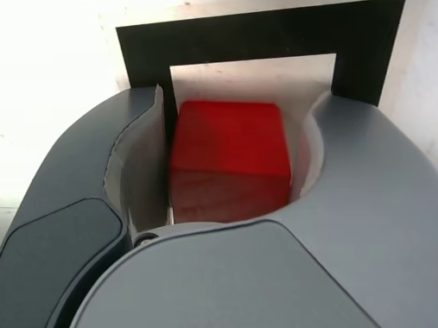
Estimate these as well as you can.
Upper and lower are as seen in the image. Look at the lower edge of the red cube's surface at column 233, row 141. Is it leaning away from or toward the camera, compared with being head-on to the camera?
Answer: Toward
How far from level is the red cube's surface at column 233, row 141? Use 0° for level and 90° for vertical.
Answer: 88°
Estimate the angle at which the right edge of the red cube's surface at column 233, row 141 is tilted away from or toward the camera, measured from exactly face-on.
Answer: 7° away
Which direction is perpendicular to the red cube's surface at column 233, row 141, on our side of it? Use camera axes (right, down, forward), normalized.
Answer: [0.06, -0.68, -0.73]
